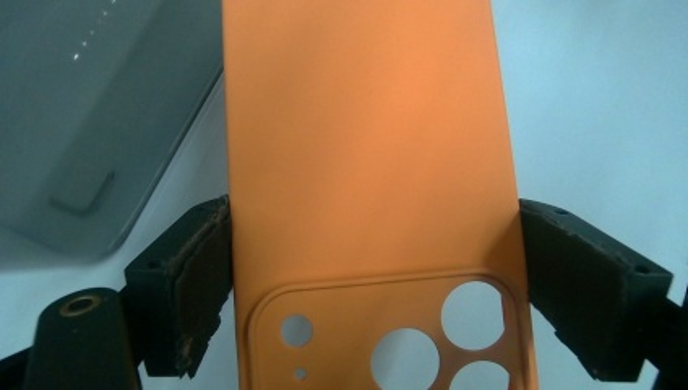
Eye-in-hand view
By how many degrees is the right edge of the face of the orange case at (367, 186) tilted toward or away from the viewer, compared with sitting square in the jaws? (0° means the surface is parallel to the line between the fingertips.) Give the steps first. Normal (right, down, forward): (-0.01, -0.11, -0.99)
Line between the fingertips: (1.00, 0.01, 0.00)
Result: 1° toward
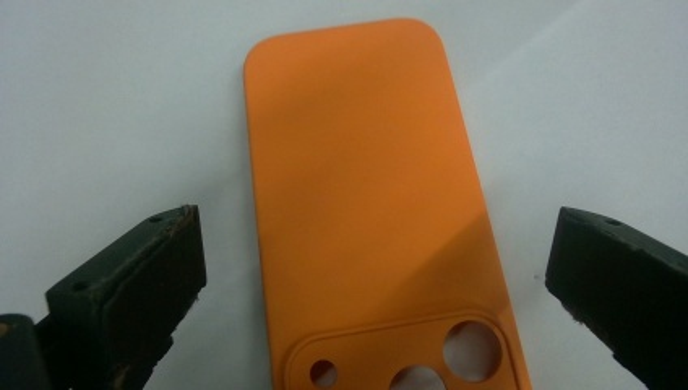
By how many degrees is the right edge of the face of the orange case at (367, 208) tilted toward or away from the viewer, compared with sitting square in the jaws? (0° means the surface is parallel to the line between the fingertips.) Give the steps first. Normal (right, down, forward): (-0.01, -0.23, -0.97)
Line between the fingertips: (1.00, 0.01, 0.00)
Result: 1° toward
